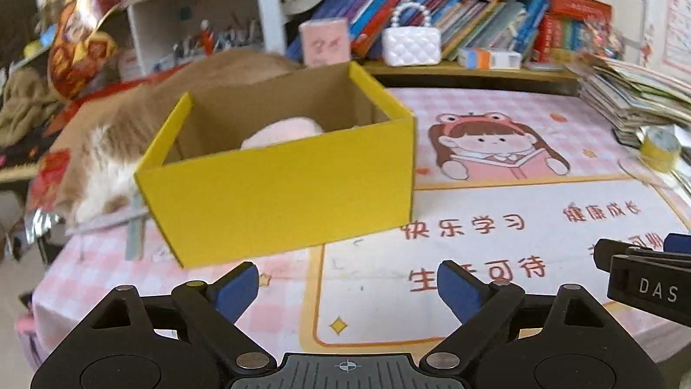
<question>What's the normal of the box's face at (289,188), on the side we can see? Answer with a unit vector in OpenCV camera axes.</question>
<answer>x=0.23, y=0.59, z=-0.78</answer>
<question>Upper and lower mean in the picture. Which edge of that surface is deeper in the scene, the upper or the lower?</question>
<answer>The lower edge</answer>
